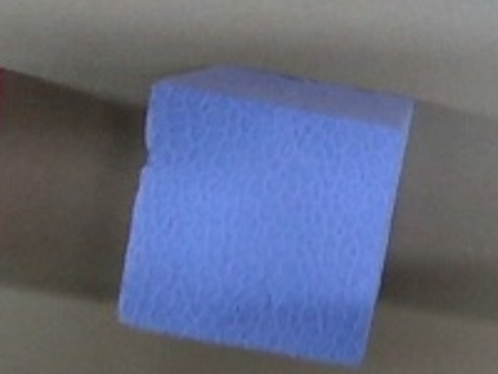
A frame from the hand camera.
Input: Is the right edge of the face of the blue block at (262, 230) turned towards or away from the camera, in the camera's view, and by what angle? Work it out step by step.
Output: Normal (right, down, forward): [-0.28, 0.15, -0.95]
Result: Towards by 15 degrees
